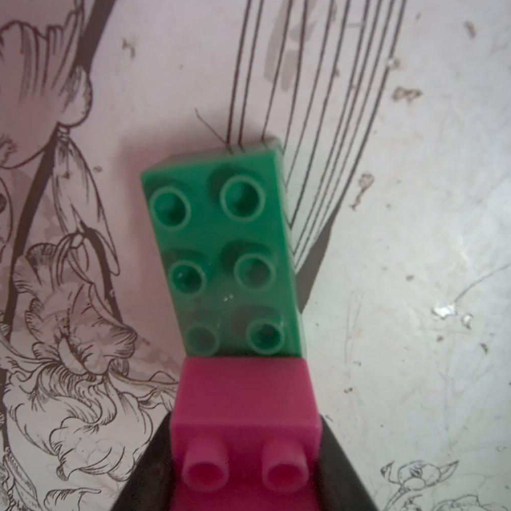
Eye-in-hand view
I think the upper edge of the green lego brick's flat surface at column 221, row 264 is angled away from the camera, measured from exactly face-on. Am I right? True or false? false
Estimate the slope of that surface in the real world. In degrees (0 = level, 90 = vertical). 7 degrees
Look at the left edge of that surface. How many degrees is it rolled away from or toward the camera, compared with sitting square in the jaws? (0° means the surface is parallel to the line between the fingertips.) away from the camera by 2 degrees
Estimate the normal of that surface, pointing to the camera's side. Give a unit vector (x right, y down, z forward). x=-0.01, y=0.39, z=-0.92
